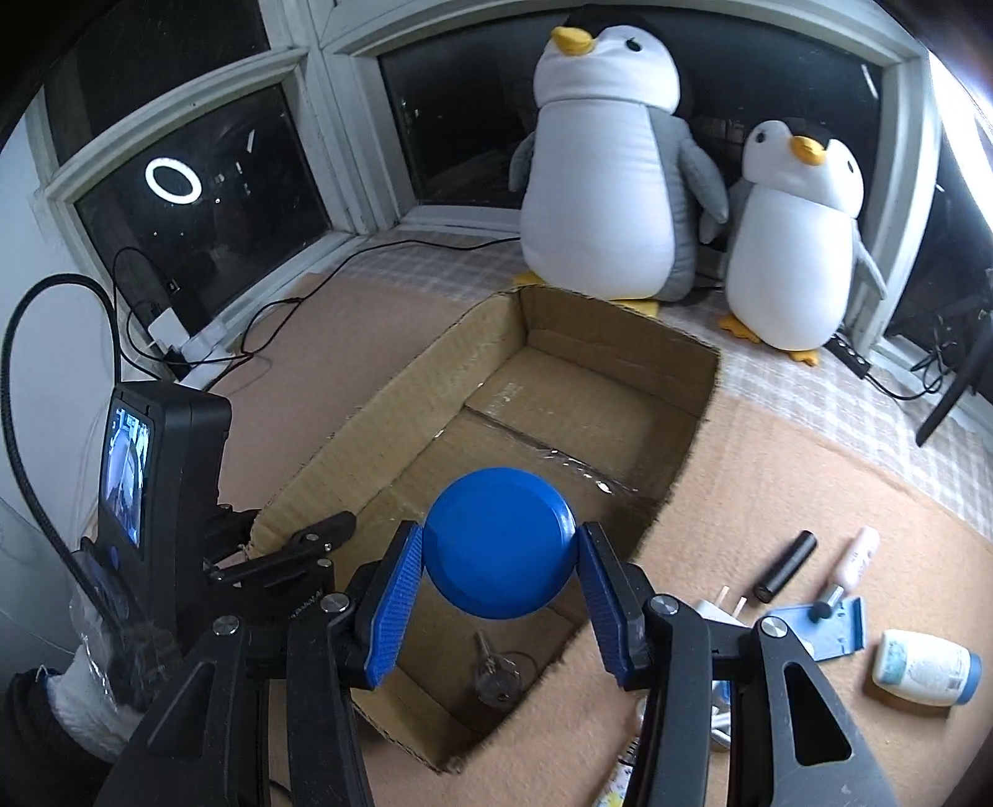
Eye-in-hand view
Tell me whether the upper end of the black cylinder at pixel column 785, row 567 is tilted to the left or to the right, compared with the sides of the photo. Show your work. Ends: upper column 811, row 533; lower column 757, row 599
Result: To the right.
